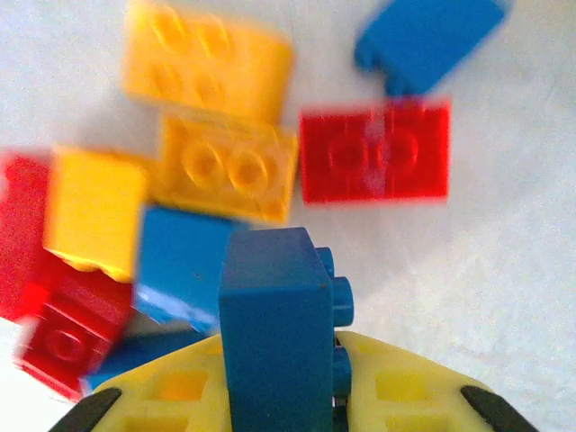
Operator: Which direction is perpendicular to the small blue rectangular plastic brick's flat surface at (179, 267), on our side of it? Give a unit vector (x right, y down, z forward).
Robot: (-0.08, 0.16, -0.98)
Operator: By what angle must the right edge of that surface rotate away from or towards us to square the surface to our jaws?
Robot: turn it away from us by 4°
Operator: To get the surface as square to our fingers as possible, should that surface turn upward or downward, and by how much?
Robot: turn it down by 17°
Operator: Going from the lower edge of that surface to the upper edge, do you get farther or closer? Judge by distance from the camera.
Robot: closer
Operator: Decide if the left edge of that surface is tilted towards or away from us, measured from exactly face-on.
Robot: away
